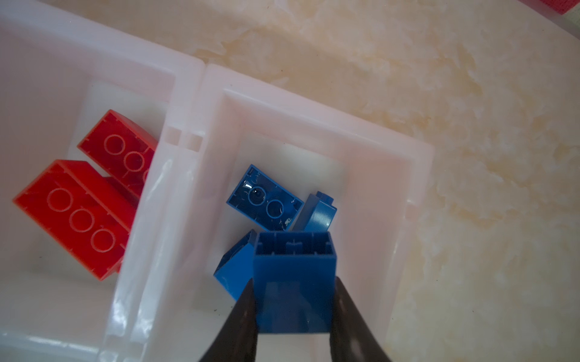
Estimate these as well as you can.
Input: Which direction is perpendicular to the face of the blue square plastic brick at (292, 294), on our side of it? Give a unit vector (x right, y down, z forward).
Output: (-0.01, 0.24, -0.97)
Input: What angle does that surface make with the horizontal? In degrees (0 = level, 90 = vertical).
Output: 14 degrees
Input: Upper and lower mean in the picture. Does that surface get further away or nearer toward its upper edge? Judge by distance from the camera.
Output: Nearer
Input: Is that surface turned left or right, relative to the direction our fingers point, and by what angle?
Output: Left by 1 degree
